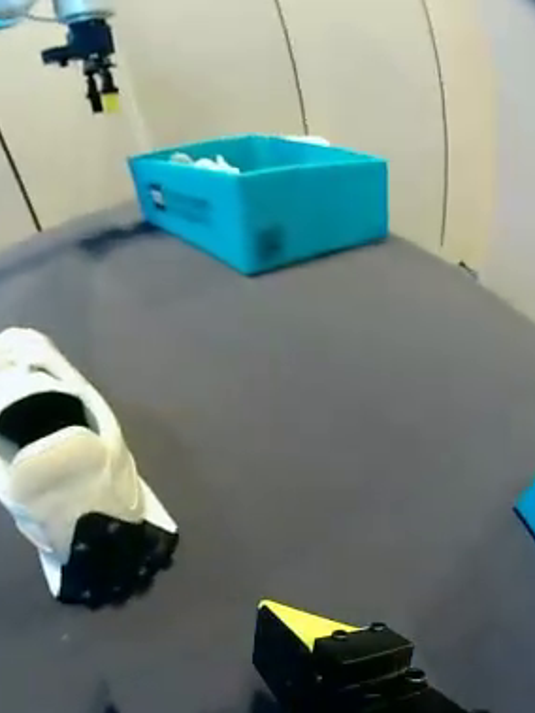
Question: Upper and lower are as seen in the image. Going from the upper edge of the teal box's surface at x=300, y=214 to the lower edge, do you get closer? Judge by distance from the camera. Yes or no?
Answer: no

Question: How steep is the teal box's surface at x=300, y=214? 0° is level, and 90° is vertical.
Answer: 90°

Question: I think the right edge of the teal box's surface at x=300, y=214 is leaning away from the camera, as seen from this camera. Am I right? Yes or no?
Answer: yes

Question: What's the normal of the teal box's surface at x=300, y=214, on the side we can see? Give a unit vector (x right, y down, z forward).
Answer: x=0.58, y=0.51, z=-0.64

